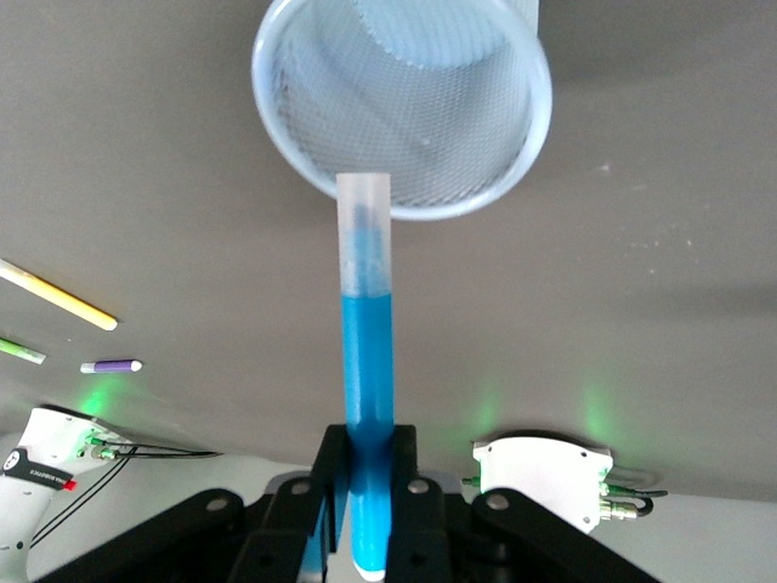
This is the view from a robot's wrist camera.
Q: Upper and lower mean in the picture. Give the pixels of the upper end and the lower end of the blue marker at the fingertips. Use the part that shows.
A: (363, 174) and (372, 580)
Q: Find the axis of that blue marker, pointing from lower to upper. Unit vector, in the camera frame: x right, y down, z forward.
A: x=-0.01, y=-0.99, z=-0.13
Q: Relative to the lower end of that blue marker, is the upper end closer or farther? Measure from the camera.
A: closer
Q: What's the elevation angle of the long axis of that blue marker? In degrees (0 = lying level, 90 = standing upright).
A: 48°
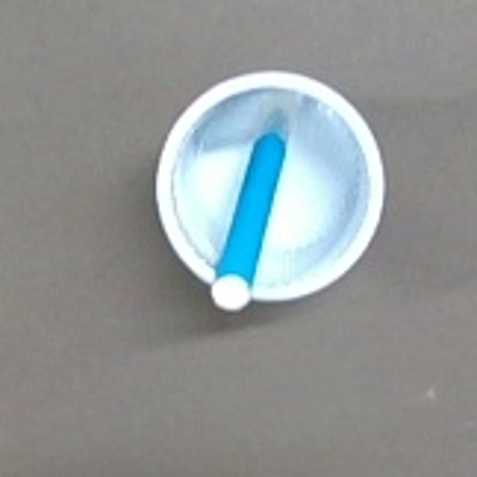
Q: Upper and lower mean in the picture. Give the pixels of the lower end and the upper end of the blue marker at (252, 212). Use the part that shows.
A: (225, 309) and (280, 113)
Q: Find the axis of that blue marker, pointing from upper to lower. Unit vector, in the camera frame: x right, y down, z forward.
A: x=-0.19, y=0.65, z=-0.73
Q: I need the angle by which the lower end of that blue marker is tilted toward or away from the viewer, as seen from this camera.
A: toward by 49°
